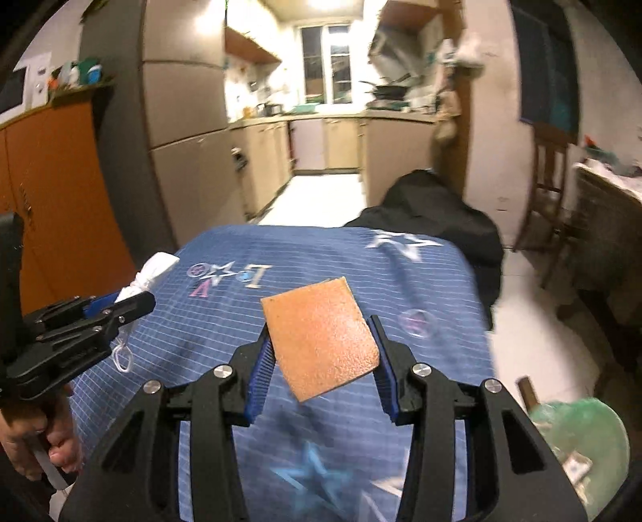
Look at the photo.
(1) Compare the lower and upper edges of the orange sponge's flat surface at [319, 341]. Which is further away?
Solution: Upper.
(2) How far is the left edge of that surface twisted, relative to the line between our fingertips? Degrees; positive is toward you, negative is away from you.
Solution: 0
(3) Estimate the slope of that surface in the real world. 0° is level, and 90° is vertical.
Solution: 19 degrees.
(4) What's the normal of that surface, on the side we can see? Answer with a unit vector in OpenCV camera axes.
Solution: [0.00, -0.60, -0.80]
